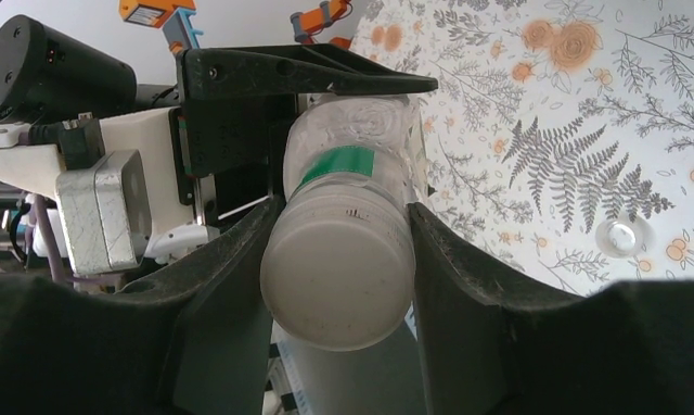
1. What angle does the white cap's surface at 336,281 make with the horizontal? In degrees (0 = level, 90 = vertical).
51 degrees
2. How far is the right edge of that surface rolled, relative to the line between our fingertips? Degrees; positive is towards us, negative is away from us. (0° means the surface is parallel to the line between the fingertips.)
8
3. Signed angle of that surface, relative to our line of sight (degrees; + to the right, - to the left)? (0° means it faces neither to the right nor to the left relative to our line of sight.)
-11
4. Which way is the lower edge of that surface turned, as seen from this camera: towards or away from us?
away from us
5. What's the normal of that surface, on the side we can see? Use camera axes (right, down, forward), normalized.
(-0.14, 0.33, -0.93)
